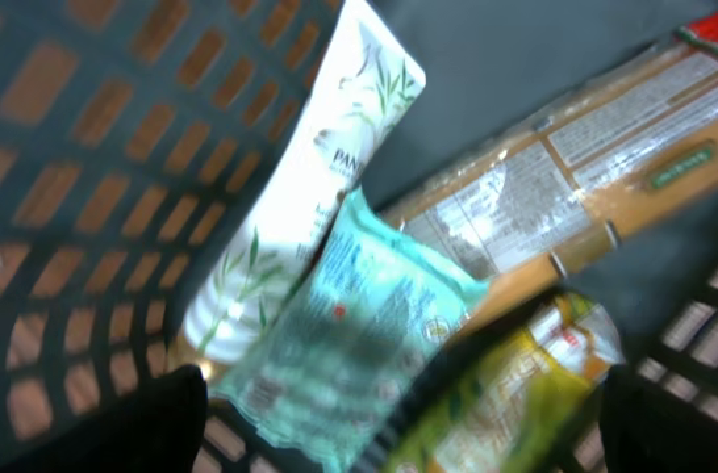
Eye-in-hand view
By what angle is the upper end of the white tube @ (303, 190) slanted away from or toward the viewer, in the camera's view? toward the viewer by 5 deg
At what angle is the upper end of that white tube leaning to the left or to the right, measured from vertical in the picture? to the right by 30 deg
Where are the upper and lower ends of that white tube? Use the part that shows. (401, 26) and (206, 357)
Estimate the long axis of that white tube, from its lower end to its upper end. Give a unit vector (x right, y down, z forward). [0.51, -0.85, -0.10]
